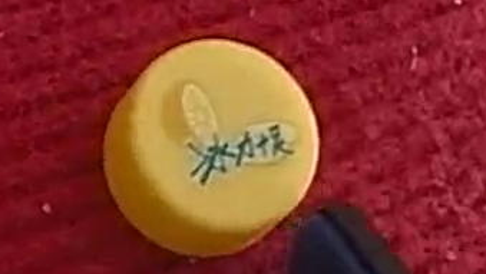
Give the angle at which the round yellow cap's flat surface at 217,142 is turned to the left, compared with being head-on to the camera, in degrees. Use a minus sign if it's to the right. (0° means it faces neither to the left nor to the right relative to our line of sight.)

-21

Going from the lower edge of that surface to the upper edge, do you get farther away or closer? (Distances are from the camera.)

Farther away

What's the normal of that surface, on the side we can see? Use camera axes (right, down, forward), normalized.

(0.36, -0.35, -0.87)

